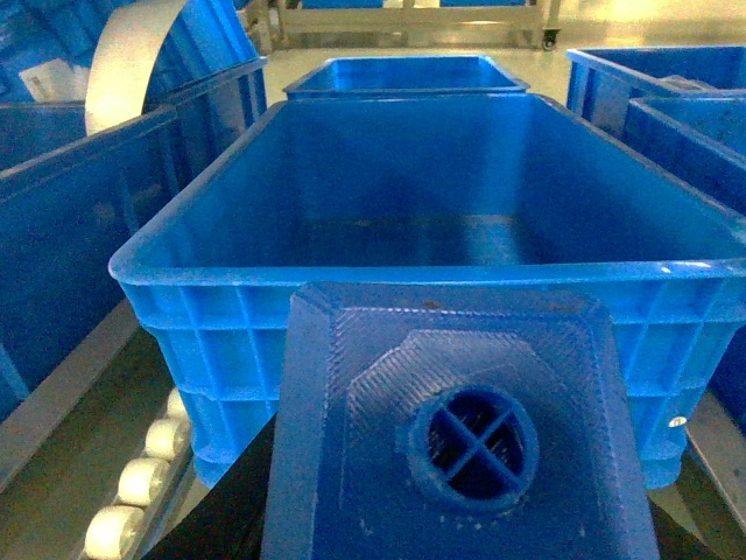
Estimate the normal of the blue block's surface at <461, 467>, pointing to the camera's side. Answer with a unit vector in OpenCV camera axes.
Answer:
(0.00, -0.25, -0.97)
